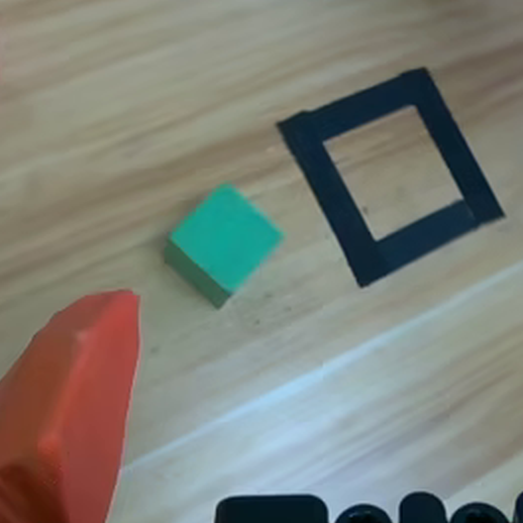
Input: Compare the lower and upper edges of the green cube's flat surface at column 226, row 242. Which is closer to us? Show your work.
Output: Normal (right, down, forward): (0.17, -0.24, -0.96)
Result: lower
